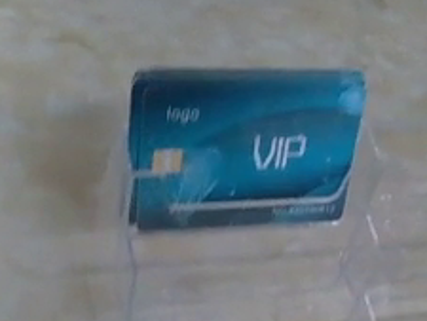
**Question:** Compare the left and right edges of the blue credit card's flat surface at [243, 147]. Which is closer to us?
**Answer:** Left

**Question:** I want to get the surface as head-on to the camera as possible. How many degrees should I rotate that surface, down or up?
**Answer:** Turn it up by 16°

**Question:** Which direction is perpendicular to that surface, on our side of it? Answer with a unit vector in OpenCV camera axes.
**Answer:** x=0.35, y=0.27, z=-0.90

